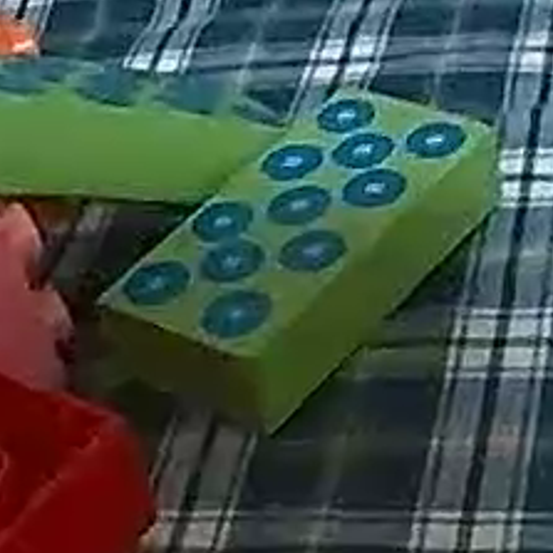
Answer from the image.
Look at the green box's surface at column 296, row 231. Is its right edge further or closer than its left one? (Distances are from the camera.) Closer
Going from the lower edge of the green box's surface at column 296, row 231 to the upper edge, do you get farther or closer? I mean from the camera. Farther
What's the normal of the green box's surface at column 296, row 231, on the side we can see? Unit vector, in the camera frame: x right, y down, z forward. x=-0.20, y=-0.76, z=-0.62
